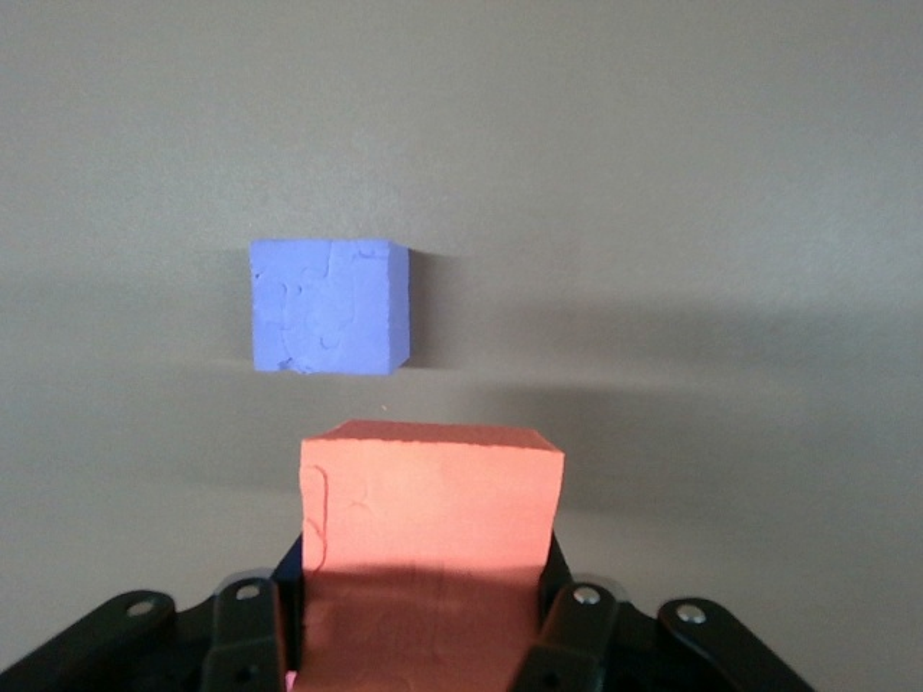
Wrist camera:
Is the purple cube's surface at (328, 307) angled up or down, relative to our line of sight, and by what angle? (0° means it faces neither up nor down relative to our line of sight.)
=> down by 4°
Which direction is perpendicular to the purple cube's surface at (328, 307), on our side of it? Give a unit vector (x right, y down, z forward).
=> x=-0.06, y=0.14, z=-0.99
